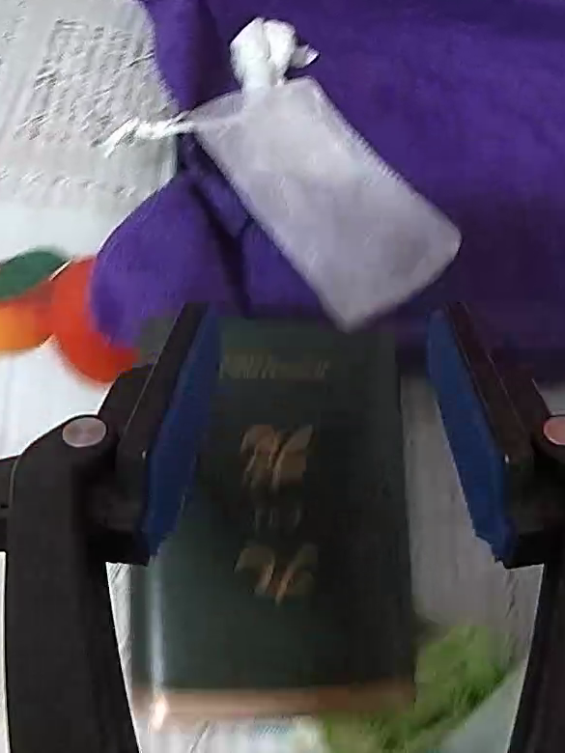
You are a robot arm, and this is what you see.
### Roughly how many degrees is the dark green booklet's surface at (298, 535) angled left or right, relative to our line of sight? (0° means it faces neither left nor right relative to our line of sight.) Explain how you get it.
Normal (right, down, forward): (0.16, -0.22, -0.96)
Result: right by 10 deg

